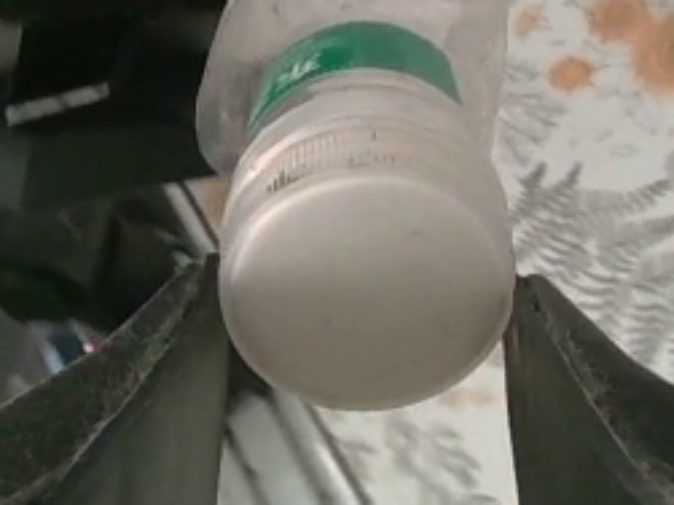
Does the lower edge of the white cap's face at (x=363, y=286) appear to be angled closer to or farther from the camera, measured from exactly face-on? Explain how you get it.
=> Normal (right, down, forward): [-0.01, 0.44, -0.90]
Result: farther
